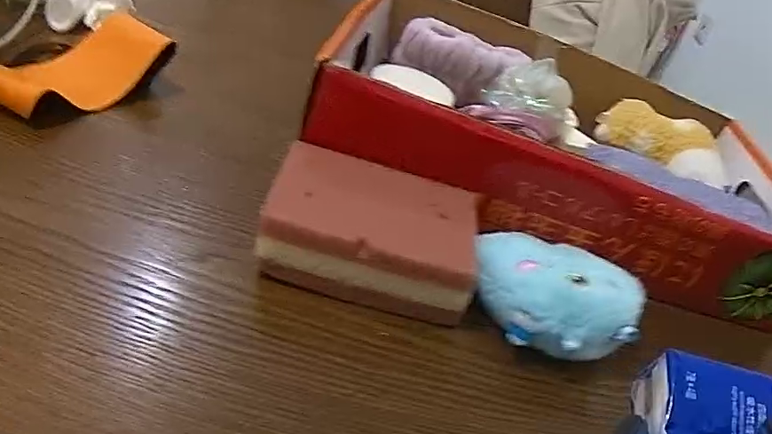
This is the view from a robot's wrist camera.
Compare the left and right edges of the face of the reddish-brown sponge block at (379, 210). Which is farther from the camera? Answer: Right.
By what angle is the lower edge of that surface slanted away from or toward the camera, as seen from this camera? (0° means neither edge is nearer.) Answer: Toward by 55 degrees.
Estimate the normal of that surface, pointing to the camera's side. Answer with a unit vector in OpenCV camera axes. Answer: x=0.27, y=-0.79, z=-0.55
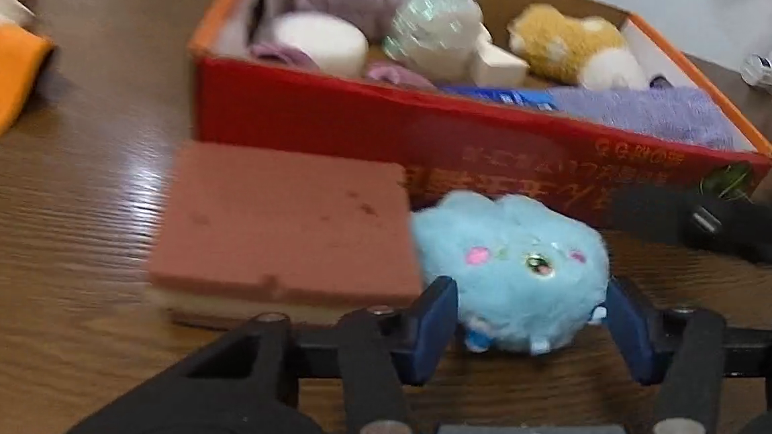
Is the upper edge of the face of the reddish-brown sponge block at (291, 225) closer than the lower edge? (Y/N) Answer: N
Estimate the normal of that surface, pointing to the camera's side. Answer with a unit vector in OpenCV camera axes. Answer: x=0.20, y=-0.67, z=-0.71
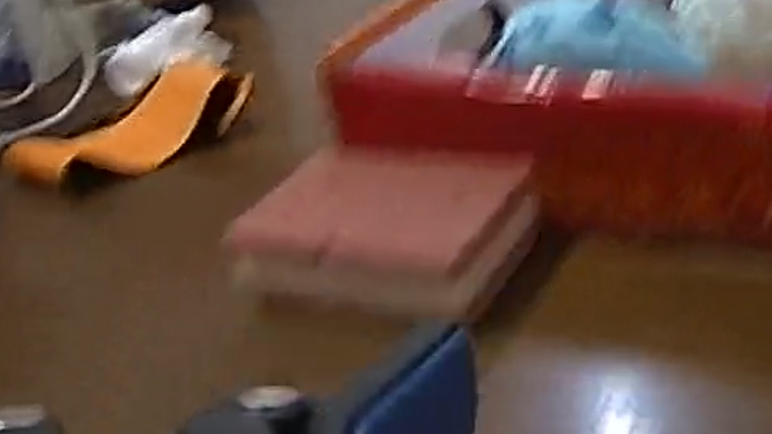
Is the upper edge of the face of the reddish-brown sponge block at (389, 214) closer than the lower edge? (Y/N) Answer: N
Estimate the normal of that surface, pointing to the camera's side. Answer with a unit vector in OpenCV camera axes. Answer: x=-0.21, y=-0.85, z=-0.49
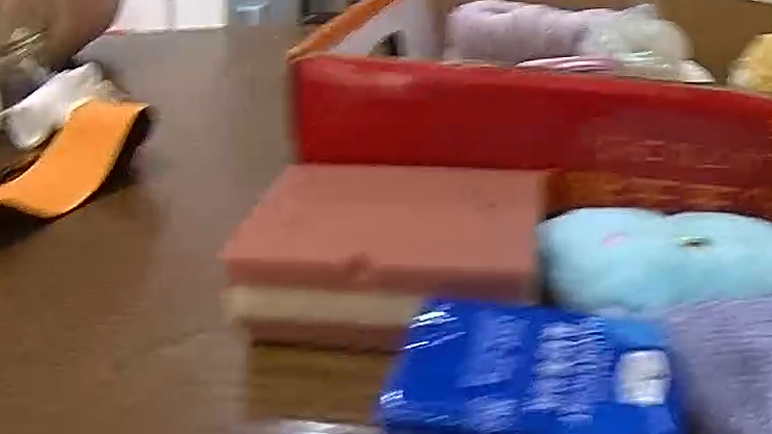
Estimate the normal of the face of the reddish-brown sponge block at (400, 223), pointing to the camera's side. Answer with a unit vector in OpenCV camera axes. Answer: x=-0.05, y=-0.88, z=-0.47
